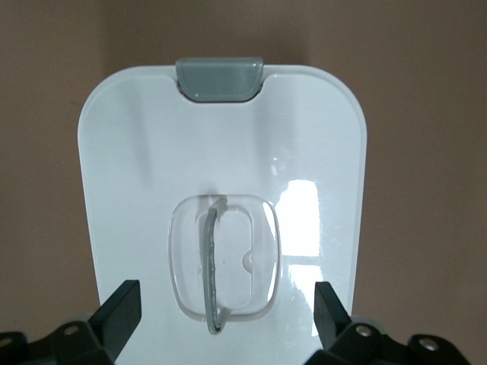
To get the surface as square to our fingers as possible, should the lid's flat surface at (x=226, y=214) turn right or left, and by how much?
turn it left by 1 deg
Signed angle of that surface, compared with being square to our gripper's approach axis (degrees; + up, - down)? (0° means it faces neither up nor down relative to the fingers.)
-11
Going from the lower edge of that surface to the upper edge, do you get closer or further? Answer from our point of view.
closer
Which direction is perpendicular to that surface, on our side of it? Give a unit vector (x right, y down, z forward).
(0.01, 0.26, -0.97)
